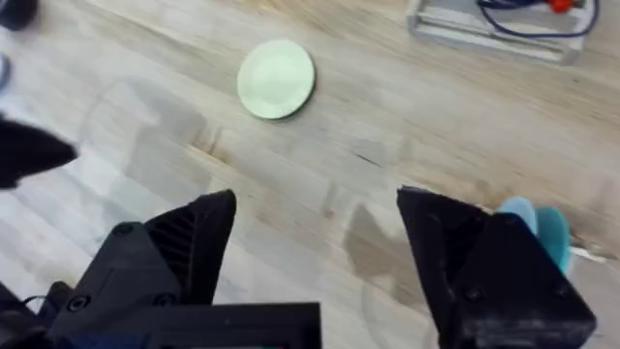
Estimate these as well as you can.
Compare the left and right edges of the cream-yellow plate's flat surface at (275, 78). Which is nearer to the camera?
right

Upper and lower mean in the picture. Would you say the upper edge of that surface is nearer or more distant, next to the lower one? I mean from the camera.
more distant

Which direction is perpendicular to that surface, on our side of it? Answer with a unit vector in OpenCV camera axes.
[-0.33, -0.12, -0.94]

